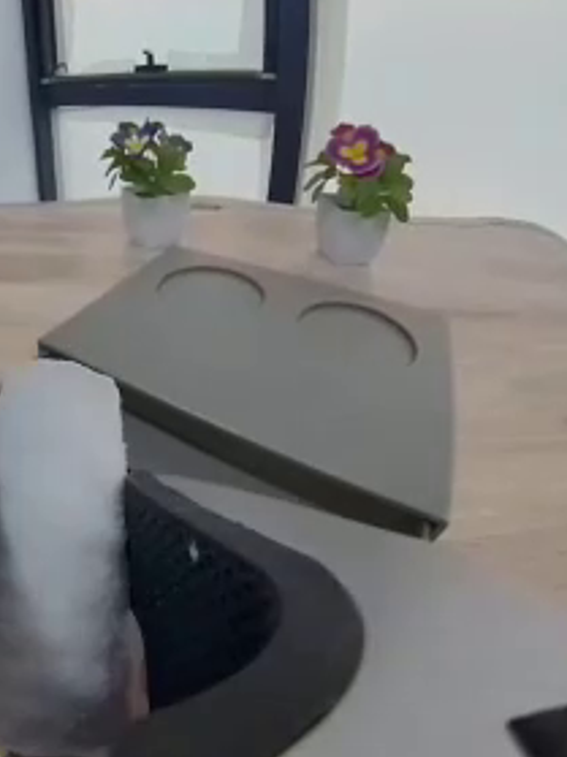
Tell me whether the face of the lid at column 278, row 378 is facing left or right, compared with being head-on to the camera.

Right

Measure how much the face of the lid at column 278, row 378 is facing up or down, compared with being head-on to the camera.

50 deg up

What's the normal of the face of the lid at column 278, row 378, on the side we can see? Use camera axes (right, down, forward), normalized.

x=0.21, y=-0.75, z=-0.63

